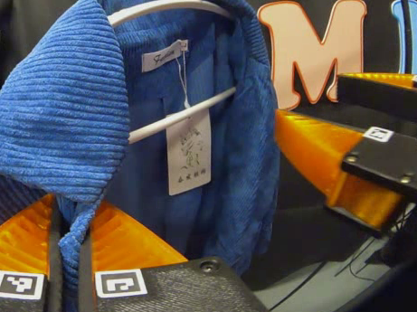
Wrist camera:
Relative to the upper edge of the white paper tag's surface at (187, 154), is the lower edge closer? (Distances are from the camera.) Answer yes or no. no
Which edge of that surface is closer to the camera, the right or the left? the left edge
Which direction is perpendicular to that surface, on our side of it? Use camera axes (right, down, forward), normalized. (0.68, 0.25, -0.68)
